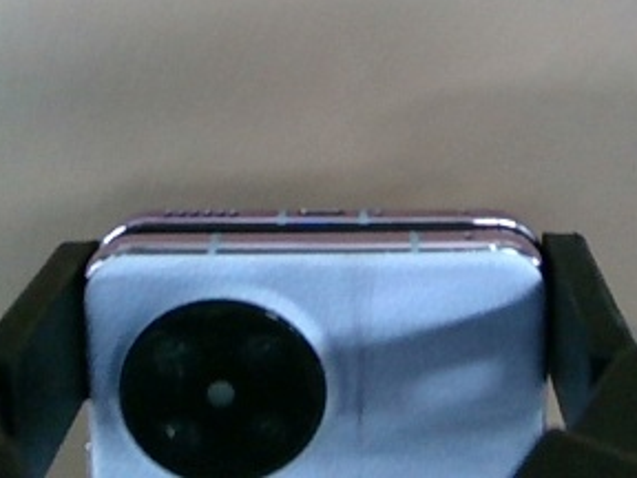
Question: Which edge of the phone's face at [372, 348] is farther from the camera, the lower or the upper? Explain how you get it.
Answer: Normal (right, down, forward): [-0.03, 0.43, -0.90]
Result: lower

